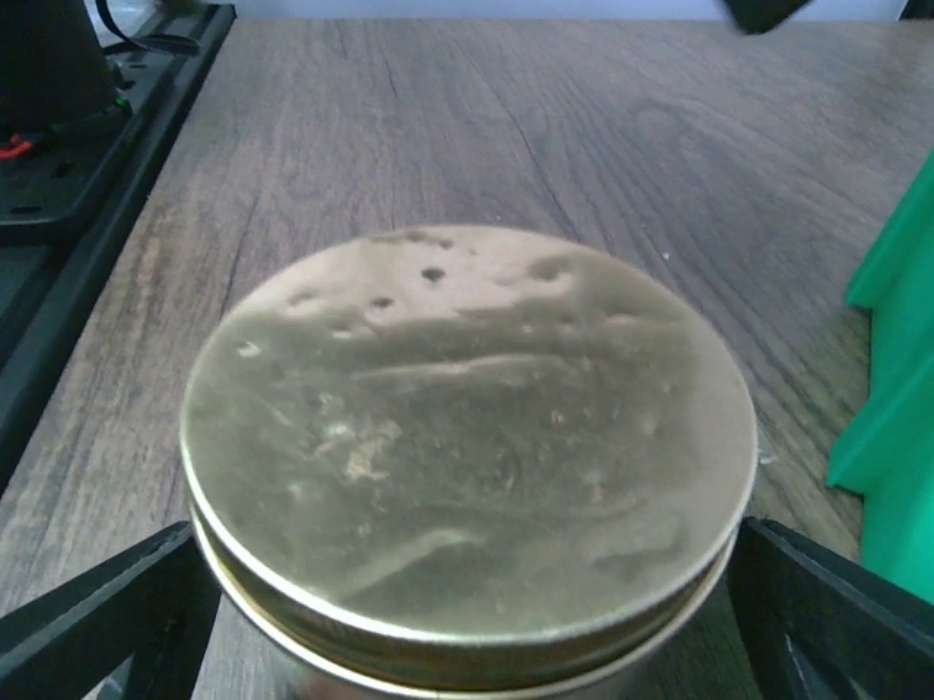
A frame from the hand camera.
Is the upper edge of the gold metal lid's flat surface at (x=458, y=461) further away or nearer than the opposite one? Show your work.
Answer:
Normal (right, down, forward): [0.03, -0.72, -0.69]
Result: further away
